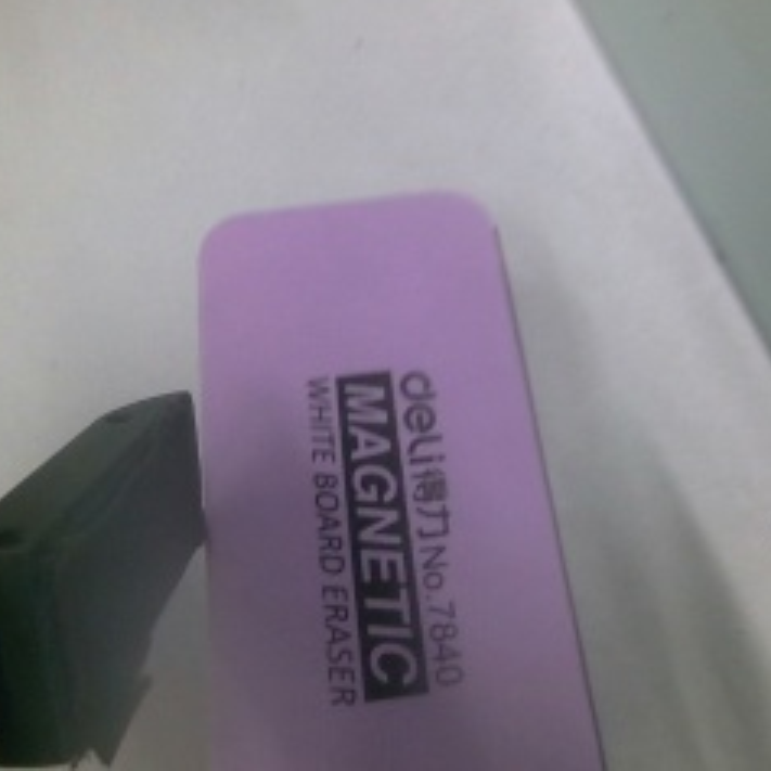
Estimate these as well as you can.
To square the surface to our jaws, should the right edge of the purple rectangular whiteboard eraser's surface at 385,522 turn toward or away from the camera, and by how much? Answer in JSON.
{"turn": "away", "degrees": 3}

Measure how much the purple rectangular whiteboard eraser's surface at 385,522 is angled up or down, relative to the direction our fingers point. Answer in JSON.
{"direction": "up", "degrees": 39}

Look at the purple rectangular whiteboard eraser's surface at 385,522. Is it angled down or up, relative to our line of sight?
Up

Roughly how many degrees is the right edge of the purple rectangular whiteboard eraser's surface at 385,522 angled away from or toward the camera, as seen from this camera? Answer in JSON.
{"direction": "toward", "degrees": 6}

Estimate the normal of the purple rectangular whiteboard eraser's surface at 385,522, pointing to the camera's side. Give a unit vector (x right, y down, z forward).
[-0.10, -0.36, -0.93]

